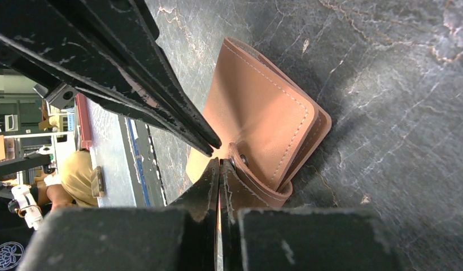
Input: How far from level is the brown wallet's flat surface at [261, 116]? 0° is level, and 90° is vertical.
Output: 1 degree
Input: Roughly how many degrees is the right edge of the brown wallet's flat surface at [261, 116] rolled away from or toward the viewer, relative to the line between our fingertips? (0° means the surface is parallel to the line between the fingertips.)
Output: 55 degrees toward
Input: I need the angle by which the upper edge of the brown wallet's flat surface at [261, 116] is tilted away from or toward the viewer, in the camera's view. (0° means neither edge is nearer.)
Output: 4 degrees toward
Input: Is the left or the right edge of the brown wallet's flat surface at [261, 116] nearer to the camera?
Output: right
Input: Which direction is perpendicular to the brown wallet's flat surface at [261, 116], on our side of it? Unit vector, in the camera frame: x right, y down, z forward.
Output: x=-0.80, y=0.09, z=-0.59
